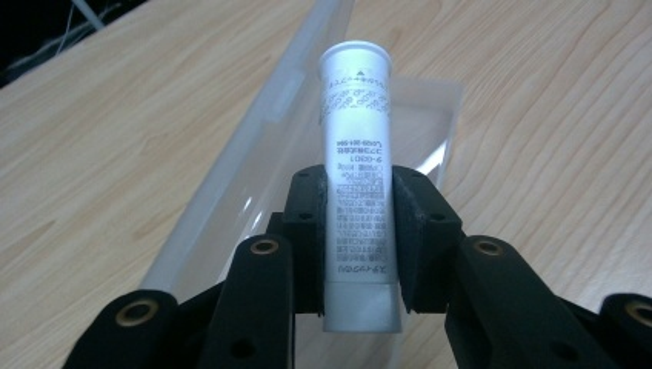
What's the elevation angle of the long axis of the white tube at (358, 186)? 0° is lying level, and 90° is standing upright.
11 degrees.
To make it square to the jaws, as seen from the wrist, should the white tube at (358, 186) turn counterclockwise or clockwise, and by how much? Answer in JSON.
{"turn": "clockwise", "degrees": 2}
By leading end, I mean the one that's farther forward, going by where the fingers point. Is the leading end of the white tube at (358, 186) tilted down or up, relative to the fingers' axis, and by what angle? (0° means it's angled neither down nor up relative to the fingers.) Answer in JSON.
{"direction": "up", "degrees": 51}
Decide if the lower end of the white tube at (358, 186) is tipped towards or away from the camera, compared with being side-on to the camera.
Towards.
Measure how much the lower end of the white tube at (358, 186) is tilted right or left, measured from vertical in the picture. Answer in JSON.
{"direction": "right", "degrees": 4}
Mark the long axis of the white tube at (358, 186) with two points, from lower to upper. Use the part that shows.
(368, 332) and (349, 41)
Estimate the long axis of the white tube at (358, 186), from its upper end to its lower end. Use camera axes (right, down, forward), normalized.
(0.03, 0.93, -0.36)
